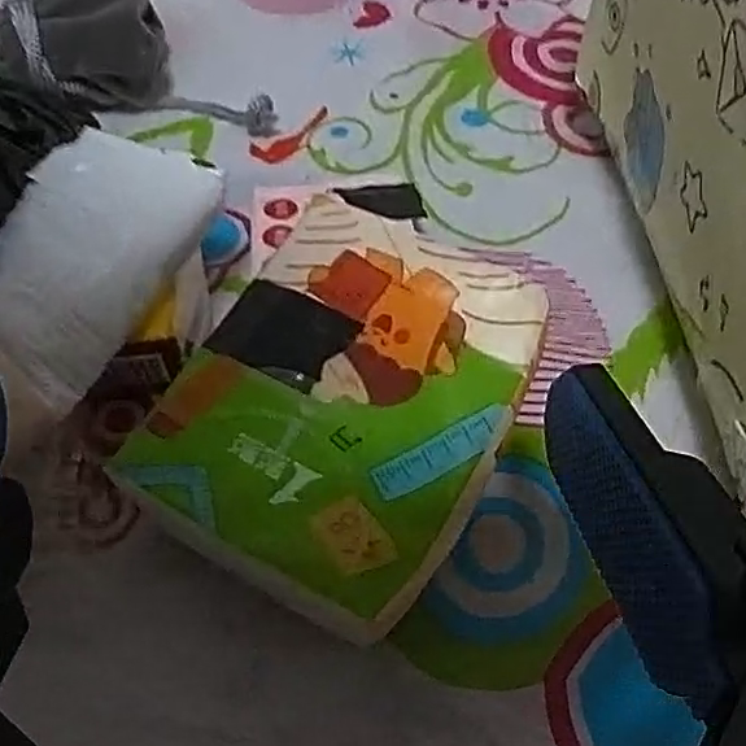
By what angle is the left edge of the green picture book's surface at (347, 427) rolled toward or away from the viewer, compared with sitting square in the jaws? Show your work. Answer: Normal (right, down, forward): (0.03, -0.43, -0.90)
Line between the fingertips: (0.99, -0.01, 0.13)
Result: 4 degrees away
